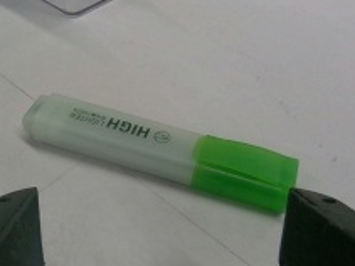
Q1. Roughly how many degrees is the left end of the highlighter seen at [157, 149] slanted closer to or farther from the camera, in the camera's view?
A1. farther from the camera by 12°

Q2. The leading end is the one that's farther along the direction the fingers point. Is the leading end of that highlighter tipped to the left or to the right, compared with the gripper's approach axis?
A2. to the left

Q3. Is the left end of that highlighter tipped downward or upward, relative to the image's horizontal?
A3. upward

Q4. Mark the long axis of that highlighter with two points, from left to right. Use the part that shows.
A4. [24, 111] and [293, 189]

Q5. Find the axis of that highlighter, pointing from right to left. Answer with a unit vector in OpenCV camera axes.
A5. x=-0.95, y=-0.27, z=0.15

